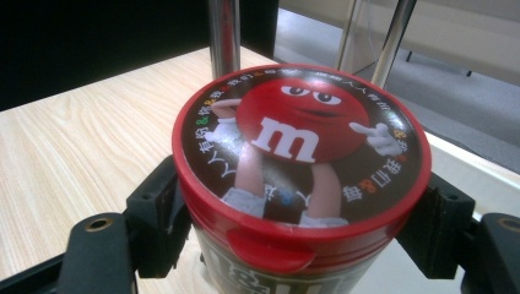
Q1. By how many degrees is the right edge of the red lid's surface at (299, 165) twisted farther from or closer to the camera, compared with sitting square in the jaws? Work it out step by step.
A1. Normal (right, down, forward): [0.05, -0.70, -0.72]
Line between the fingertips: [1.00, 0.01, 0.01]
Result: 2° farther from the camera.

